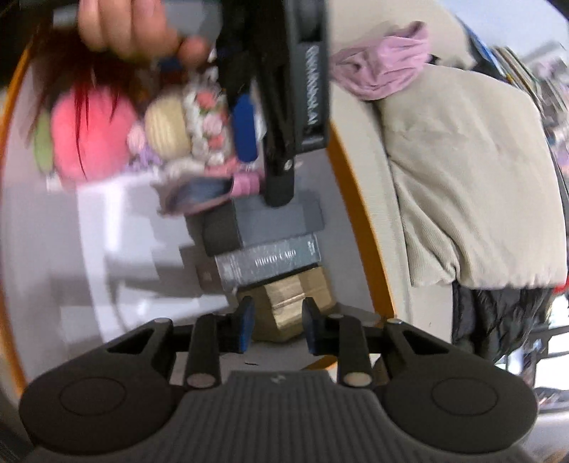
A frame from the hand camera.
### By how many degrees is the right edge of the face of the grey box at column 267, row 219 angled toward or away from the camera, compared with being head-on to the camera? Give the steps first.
Normal (right, down, forward): (0.49, -0.11, -0.86)
Result: away by 26 deg

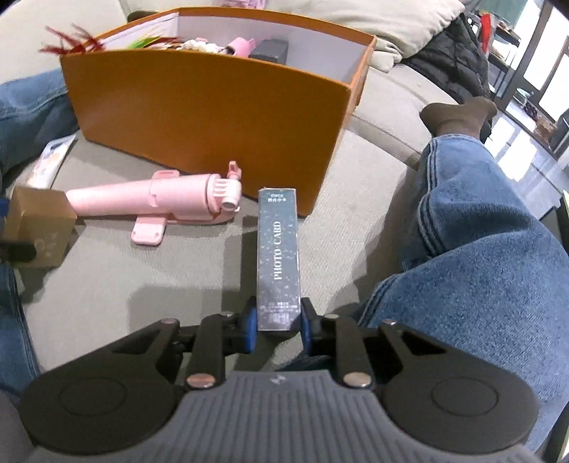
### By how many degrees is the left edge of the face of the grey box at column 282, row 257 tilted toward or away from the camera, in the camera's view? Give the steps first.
Normal (right, down, forward): (0.00, -0.44, -0.90)
Result: 0 deg

